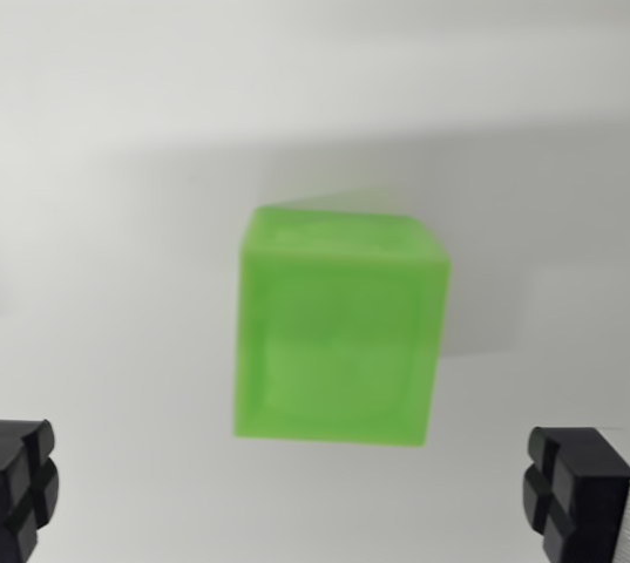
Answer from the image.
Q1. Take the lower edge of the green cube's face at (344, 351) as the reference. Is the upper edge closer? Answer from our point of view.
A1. Yes.

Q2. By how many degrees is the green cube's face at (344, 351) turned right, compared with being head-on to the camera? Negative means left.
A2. 0

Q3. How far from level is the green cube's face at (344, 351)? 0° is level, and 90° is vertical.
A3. 3°.

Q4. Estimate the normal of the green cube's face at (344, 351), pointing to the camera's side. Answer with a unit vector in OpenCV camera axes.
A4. [-0.04, 0.30, -0.95]

